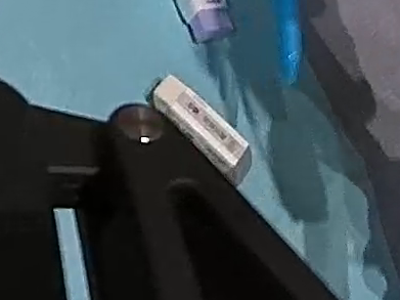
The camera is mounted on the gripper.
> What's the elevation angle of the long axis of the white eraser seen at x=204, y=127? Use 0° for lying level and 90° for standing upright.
2 deg
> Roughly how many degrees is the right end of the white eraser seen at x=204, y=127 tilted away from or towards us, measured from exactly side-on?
Away by 5 deg
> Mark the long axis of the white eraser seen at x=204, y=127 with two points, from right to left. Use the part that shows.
x=250, y=171 and x=157, y=81
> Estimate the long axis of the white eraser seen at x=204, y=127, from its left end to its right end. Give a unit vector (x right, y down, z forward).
x=0.72, y=0.69, z=0.11
